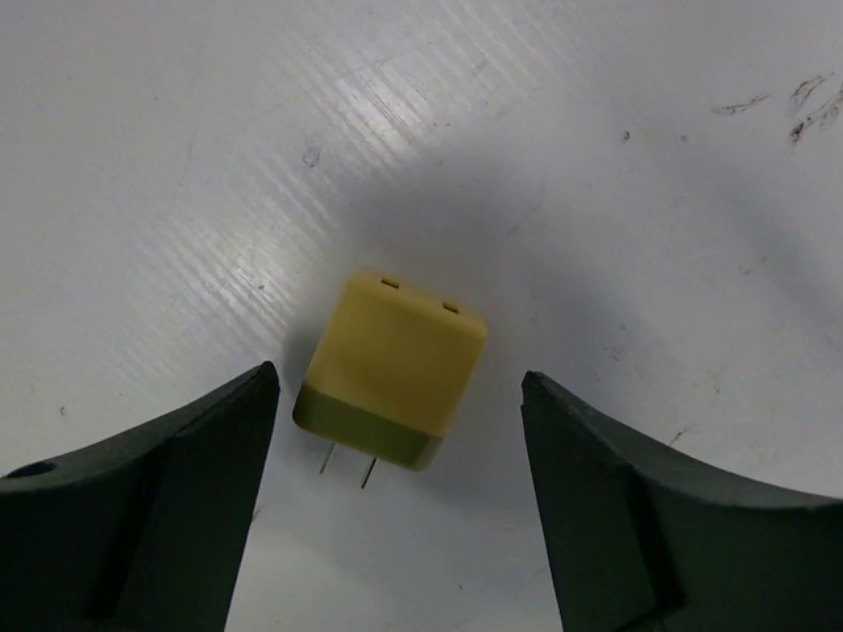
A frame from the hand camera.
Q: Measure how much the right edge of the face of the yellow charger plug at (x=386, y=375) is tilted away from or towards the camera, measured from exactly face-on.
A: Towards by 5°.
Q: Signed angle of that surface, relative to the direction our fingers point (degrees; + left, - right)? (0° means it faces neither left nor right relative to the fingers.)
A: 0
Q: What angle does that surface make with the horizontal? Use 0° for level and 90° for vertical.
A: 4°.
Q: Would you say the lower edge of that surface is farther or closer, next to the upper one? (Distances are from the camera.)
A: Farther.
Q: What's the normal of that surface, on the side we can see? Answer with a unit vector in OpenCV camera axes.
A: (-0.01, 0.17, -0.98)
